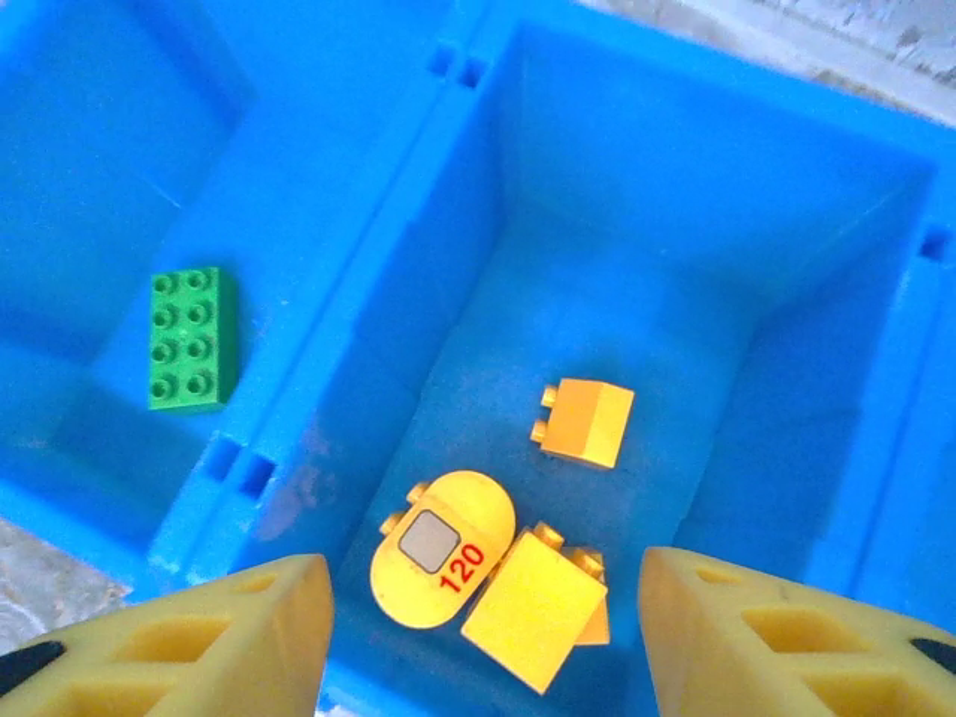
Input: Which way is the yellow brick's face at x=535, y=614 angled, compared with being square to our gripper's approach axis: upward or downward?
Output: Upward.
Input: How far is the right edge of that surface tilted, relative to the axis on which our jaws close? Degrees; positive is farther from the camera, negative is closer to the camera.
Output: -4
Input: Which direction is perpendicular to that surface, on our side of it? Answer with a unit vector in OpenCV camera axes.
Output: (-0.09, -0.23, -0.97)
